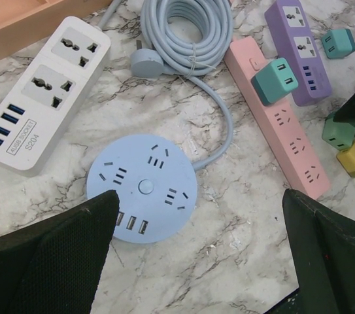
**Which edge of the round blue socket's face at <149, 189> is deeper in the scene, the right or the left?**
right

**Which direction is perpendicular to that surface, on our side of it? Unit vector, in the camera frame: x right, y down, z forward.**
(0.29, -0.22, -0.93)

